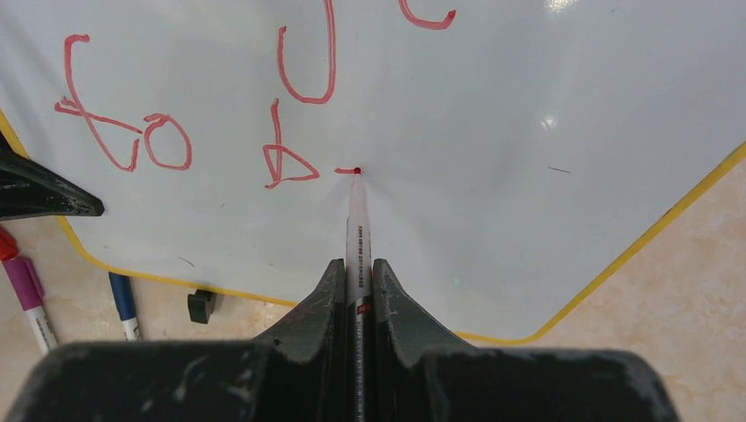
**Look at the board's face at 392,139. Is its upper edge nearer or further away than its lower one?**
Nearer.

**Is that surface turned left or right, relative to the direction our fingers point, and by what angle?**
6 degrees left.

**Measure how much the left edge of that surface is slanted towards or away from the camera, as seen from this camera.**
5 degrees away from the camera.

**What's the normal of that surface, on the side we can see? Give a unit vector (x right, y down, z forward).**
[-0.10, 0.70, -0.70]

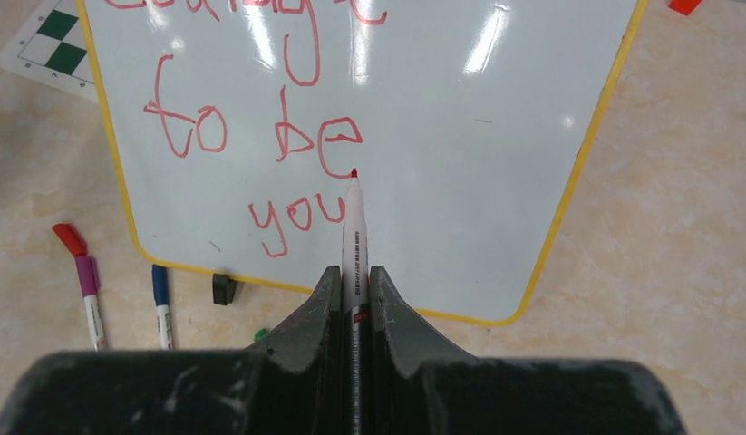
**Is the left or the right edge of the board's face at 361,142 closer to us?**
The right edge.

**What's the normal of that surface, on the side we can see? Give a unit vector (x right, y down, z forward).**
[-0.15, 0.48, -0.86]

